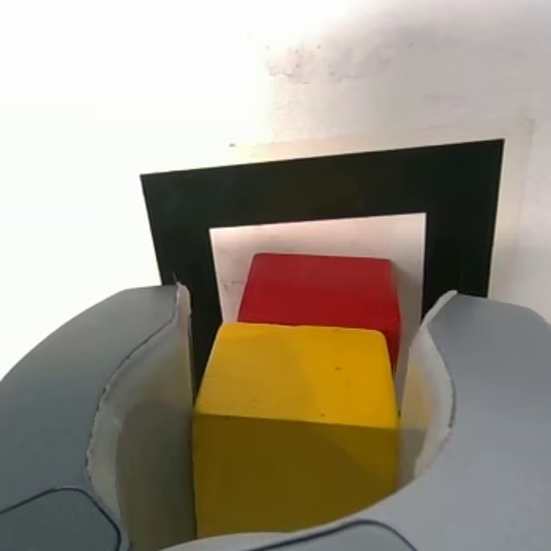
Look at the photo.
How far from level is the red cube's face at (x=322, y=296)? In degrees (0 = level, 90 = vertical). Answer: 89°
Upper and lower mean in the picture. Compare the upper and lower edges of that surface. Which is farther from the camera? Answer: upper
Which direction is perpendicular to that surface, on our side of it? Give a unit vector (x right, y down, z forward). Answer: x=-0.01, y=-0.89, z=-0.46
